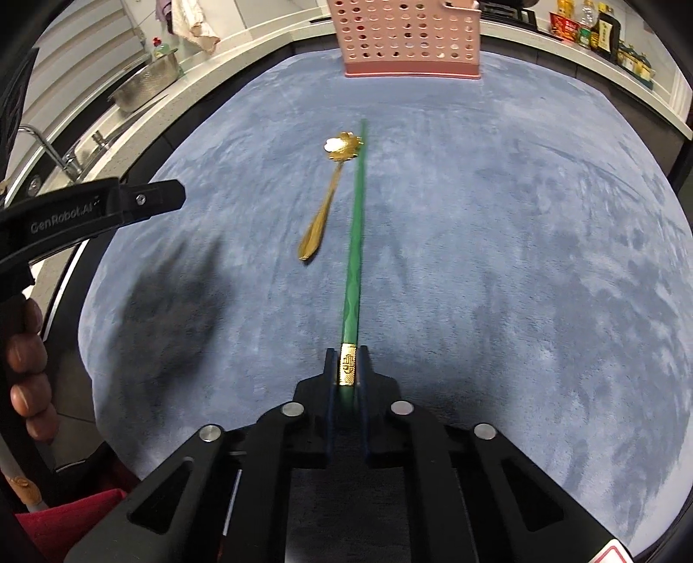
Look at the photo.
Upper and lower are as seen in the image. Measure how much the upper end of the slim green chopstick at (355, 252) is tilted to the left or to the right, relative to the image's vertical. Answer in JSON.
{"direction": "right", "degrees": 4}
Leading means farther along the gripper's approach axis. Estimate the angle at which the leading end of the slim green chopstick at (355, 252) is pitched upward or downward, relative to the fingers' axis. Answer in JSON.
{"direction": "up", "degrees": 50}
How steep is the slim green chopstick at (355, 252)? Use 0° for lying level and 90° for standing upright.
1 degree
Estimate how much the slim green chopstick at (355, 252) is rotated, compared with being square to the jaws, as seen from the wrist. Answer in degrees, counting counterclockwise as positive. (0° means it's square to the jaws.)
-5
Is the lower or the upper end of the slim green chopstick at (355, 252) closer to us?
the lower end
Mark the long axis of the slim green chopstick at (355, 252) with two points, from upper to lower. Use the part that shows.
(363, 119) and (346, 385)
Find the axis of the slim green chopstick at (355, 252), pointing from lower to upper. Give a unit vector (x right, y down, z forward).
x=0.07, y=-0.88, z=0.46
